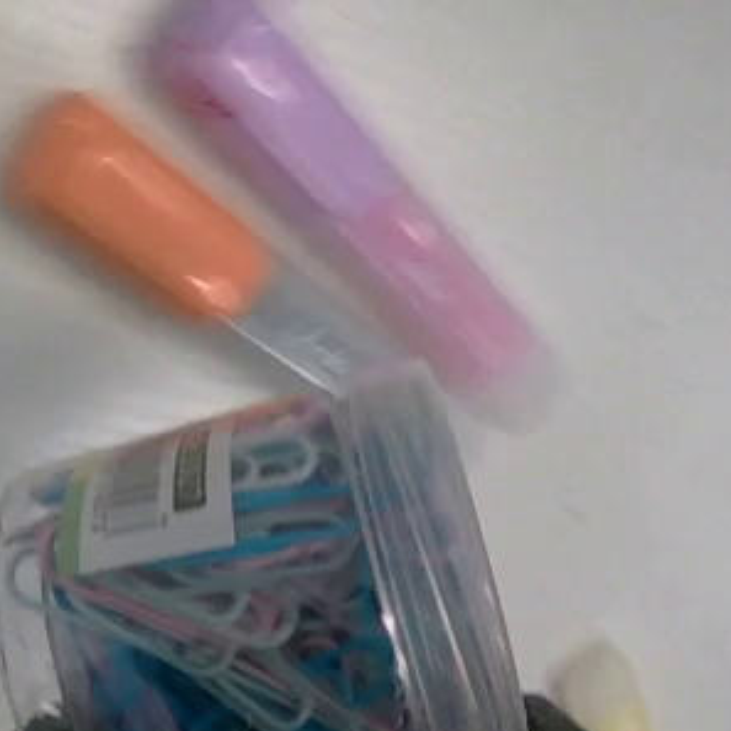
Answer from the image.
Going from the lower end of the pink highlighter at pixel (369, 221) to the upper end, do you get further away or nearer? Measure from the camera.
nearer

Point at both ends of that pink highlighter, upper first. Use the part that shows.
(170, 7) and (543, 411)

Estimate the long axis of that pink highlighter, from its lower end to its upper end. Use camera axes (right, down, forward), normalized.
x=-0.61, y=-0.55, z=-0.57

